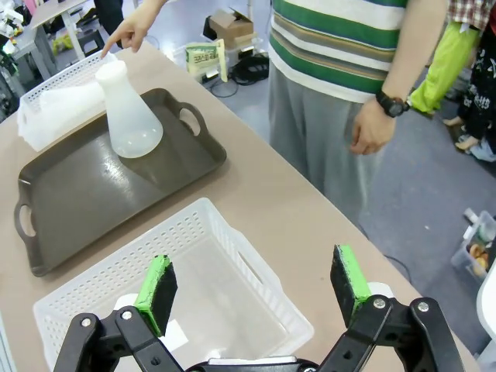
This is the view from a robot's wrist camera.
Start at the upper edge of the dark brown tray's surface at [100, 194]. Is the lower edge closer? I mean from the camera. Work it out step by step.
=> Normal (right, down, forward): x=-0.04, y=-0.57, z=-0.82
Result: Yes.
